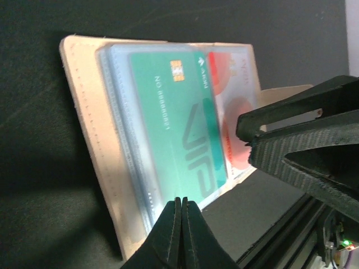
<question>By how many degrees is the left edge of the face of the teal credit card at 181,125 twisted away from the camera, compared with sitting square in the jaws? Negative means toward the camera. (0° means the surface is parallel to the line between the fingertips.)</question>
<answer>-44</answer>
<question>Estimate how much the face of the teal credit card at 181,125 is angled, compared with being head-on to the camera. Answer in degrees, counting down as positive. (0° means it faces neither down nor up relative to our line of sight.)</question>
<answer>-3</answer>
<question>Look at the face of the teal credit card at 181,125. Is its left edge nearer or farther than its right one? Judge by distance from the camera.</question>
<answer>Nearer.</answer>
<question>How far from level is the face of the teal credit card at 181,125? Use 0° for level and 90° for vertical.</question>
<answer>1 degree.</answer>
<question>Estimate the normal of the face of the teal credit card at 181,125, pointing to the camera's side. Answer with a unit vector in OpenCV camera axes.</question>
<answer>x=0.68, y=-0.01, z=-0.73</answer>
